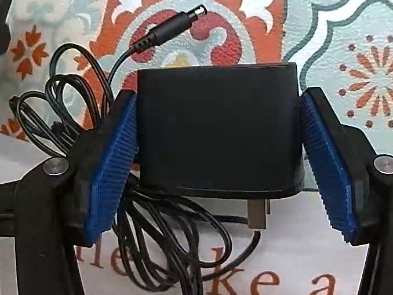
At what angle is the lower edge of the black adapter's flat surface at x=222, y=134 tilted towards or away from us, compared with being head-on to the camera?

2 degrees away

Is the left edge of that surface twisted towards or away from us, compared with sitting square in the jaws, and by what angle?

10 degrees away

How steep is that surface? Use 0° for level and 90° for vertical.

4 degrees

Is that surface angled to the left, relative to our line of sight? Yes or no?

Yes

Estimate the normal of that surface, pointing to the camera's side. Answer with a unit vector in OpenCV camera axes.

(-0.22, 0.08, -0.97)

